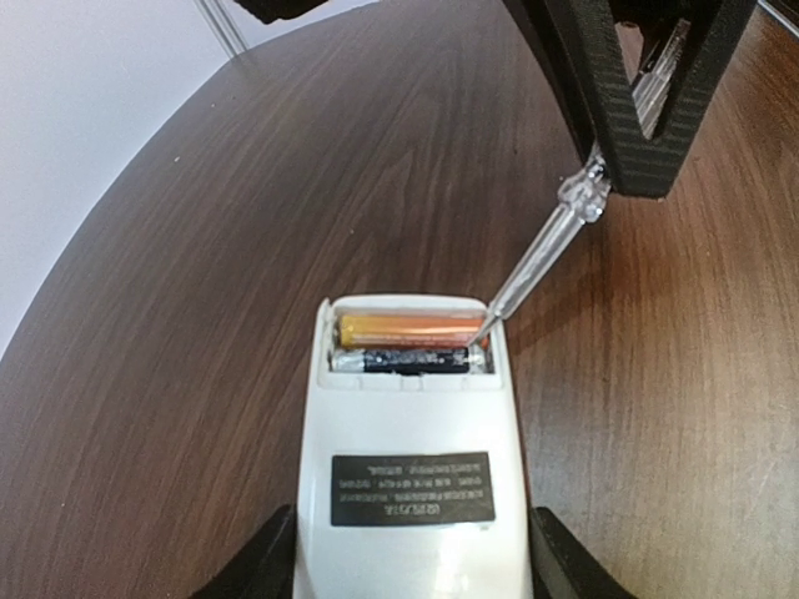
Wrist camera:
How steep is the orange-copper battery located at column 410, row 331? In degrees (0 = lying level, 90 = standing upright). 20°
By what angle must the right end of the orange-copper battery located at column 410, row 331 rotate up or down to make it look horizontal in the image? Turn it up by 1°
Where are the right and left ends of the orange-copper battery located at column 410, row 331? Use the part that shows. column 482, row 333 and column 338, row 329
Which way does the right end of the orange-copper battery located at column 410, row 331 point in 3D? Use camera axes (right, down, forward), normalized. [1.00, 0.02, -0.01]
